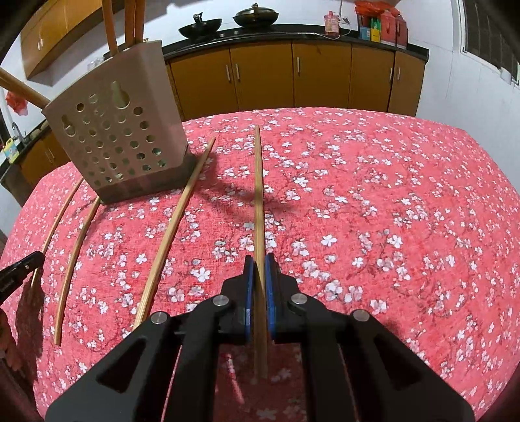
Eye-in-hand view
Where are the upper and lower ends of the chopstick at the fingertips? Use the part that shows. <258, 125> and <261, 378>
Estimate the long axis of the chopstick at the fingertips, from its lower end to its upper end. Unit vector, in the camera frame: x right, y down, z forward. x=-0.01, y=-0.76, z=0.65
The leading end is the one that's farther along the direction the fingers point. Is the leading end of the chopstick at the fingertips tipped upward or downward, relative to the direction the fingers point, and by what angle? upward by 34 degrees
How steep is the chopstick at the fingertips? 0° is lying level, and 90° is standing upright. 0 degrees
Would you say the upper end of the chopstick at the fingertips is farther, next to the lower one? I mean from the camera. yes
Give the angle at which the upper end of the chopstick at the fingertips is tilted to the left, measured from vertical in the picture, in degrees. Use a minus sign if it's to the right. 1
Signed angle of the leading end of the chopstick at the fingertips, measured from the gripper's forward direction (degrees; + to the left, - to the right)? 1
